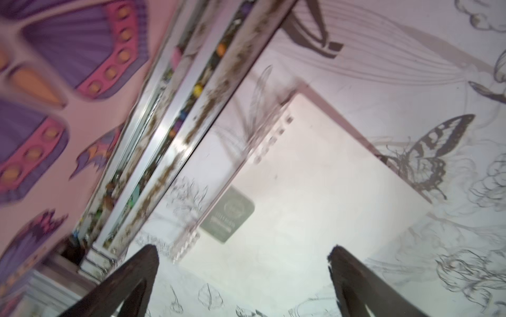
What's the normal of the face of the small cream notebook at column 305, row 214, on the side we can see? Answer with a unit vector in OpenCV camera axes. x=-0.02, y=0.43, z=-0.90
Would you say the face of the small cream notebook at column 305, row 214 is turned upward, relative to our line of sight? no
